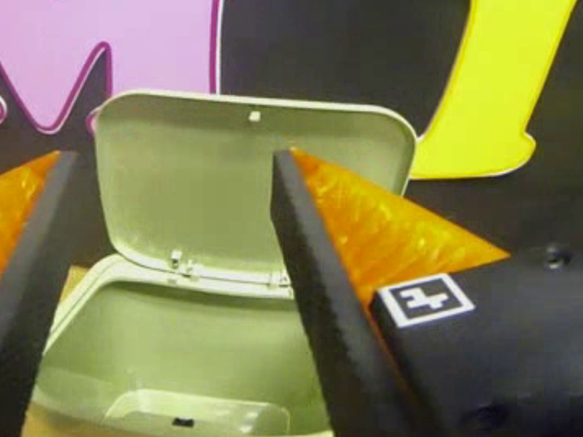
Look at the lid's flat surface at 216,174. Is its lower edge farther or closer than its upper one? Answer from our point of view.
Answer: Farther.
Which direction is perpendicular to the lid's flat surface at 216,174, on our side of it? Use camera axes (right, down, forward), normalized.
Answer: (-0.05, 0.70, -0.71)
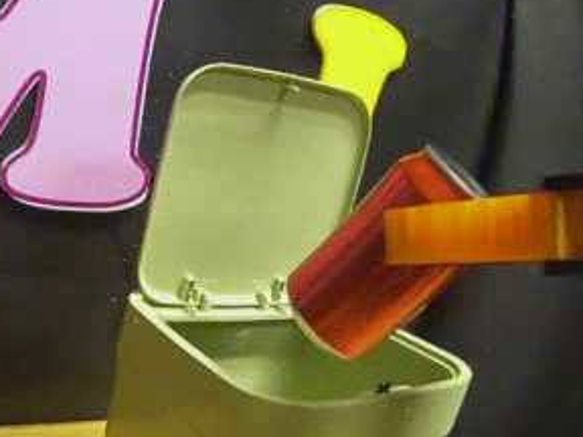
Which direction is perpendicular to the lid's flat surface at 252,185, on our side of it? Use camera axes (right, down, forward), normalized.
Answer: (0.61, 0.33, -0.72)
